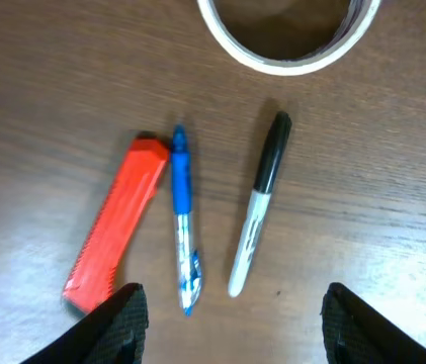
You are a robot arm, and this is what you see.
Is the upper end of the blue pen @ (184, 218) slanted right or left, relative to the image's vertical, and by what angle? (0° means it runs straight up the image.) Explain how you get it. Ends: upper (177, 125); lower (192, 315)
Result: 4° left
